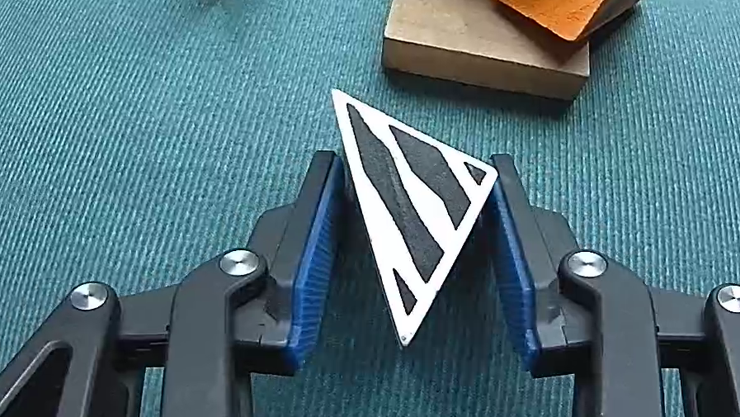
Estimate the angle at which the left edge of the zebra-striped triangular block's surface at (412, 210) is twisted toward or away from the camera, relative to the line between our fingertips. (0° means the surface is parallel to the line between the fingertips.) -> toward the camera by 5 deg
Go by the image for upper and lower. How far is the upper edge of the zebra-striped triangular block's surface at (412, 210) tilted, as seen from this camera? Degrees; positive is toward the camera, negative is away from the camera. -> -25
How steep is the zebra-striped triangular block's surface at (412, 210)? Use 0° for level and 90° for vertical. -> 9 deg
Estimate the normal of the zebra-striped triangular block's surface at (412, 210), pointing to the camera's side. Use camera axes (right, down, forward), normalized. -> [0.05, -0.43, -0.90]
